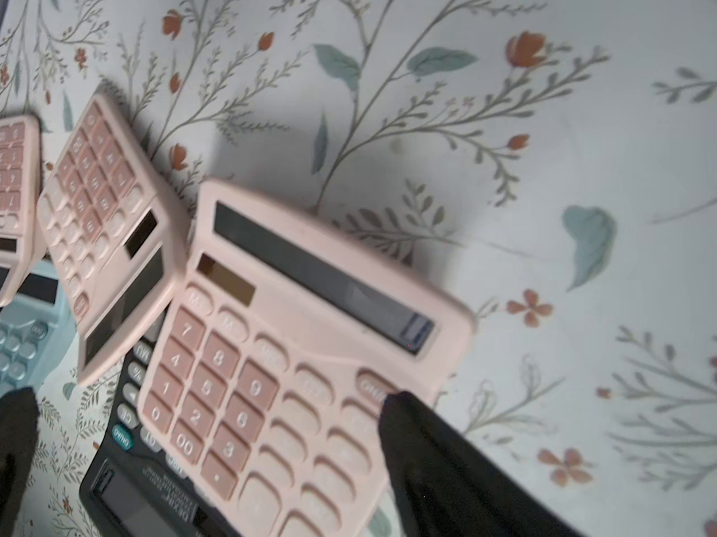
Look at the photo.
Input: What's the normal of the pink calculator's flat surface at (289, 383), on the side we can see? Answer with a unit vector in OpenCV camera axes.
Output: (-0.19, 0.20, -0.96)
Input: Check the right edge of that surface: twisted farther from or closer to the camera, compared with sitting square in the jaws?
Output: closer
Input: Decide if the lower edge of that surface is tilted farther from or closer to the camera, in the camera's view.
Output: farther
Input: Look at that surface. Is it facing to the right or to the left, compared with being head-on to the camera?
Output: left
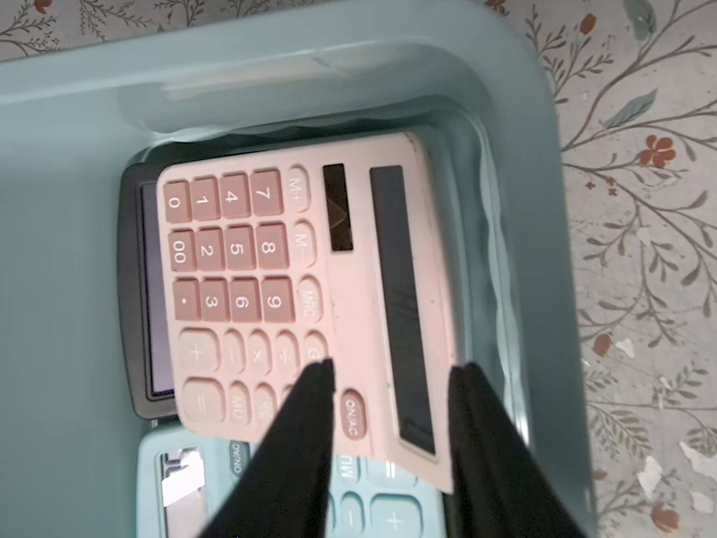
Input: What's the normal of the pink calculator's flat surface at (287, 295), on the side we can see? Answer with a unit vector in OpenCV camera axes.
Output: (-0.42, 0.24, -0.87)
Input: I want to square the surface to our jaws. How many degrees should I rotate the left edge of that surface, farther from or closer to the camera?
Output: turn it 20 deg closer to the camera
